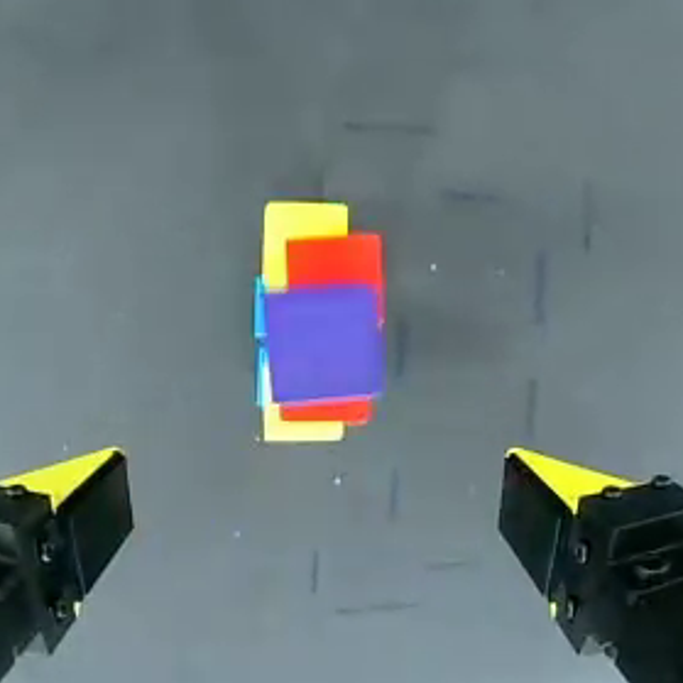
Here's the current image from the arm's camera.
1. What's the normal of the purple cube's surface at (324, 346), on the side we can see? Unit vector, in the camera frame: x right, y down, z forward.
[0.15, 0.18, -0.97]
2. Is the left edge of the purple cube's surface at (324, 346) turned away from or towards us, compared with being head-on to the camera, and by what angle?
Towards by 7 degrees.
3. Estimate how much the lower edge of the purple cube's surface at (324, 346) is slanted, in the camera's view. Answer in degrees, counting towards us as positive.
-11
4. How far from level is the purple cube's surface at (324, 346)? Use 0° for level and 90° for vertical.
5 degrees.
